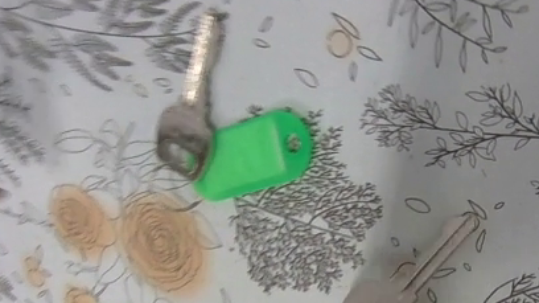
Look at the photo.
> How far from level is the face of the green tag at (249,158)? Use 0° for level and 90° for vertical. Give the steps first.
Normal (right, down, forward): [-0.51, 0.04, -0.86]
Up: [-0.50, 0.09, -0.86]
Result: 3°.
